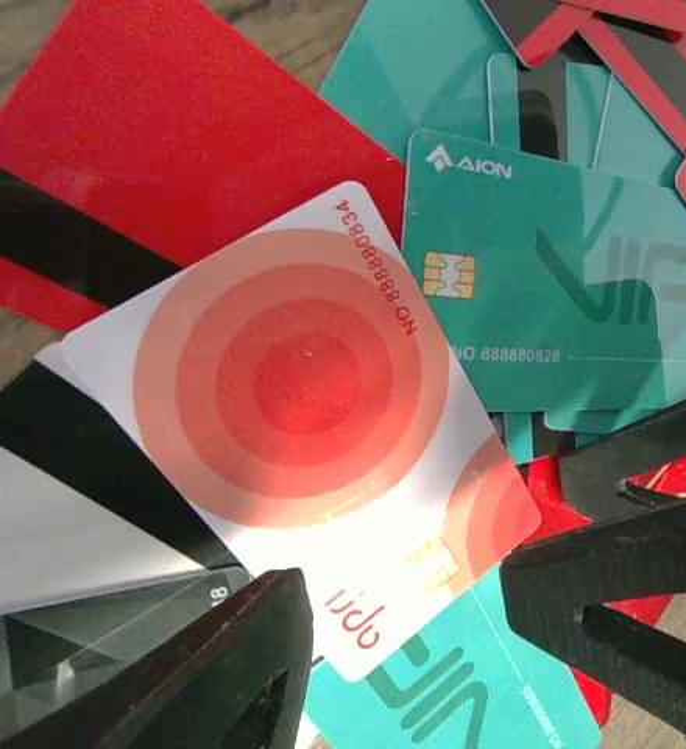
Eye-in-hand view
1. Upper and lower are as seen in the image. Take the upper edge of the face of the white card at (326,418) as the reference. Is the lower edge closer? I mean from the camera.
no
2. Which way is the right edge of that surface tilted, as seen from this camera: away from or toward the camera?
away
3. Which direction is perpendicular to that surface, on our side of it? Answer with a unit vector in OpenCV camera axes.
[0.27, 0.18, -0.95]
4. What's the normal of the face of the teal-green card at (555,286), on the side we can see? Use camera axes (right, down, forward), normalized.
[0.30, 0.17, -0.94]
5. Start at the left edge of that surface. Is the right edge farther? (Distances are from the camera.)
yes
